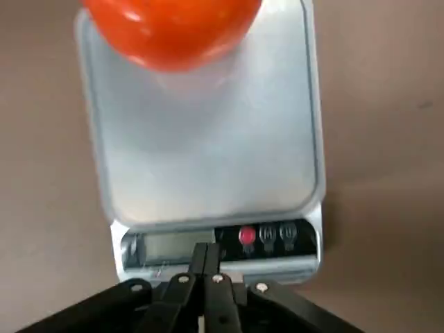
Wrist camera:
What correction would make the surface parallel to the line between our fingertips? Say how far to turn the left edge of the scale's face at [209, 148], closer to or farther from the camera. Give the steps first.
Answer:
Normal (right, down, forward): x=-0.01, y=0.09, z=-1.00
Line between the fingertips: x=1.00, y=0.00, z=-0.02
Result: Turn it 1° farther from the camera
